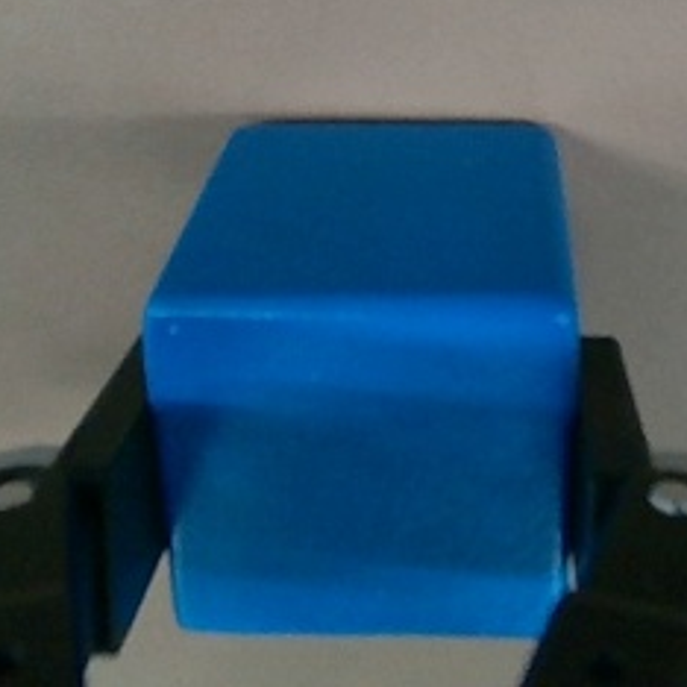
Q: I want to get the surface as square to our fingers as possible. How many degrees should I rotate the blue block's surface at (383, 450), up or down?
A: Turn it 6 deg up
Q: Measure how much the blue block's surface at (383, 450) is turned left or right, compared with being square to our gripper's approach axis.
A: 2 deg left
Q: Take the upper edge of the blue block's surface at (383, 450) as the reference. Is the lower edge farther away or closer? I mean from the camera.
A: Farther away
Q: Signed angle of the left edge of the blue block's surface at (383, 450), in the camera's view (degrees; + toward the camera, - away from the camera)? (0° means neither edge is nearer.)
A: -6
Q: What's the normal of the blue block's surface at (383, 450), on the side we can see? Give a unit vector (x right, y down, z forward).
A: (-0.12, 0.50, -0.86)
